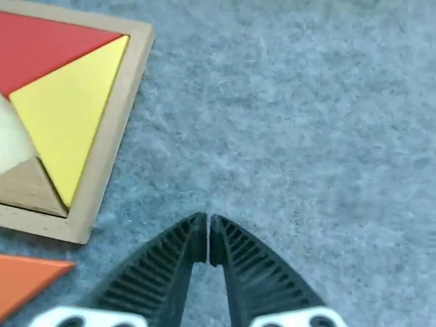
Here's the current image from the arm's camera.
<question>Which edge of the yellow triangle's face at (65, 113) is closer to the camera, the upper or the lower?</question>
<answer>the lower edge</answer>
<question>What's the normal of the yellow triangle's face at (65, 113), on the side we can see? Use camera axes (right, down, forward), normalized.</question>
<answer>(-0.01, -0.29, -0.96)</answer>
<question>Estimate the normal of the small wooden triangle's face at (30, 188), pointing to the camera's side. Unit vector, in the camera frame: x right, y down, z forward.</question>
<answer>(-0.04, -0.28, -0.96)</answer>
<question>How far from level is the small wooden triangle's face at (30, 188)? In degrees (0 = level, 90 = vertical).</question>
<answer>3 degrees</answer>
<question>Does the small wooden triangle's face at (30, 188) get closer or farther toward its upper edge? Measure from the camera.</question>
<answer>farther</answer>
